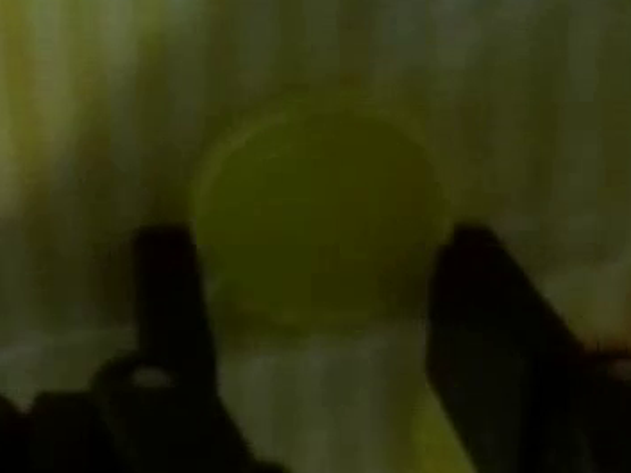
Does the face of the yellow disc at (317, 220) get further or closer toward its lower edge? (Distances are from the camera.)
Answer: further
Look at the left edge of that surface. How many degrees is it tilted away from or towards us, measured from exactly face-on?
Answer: 11 degrees towards
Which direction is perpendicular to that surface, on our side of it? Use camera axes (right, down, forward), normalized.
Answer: (0.17, 0.47, -0.87)
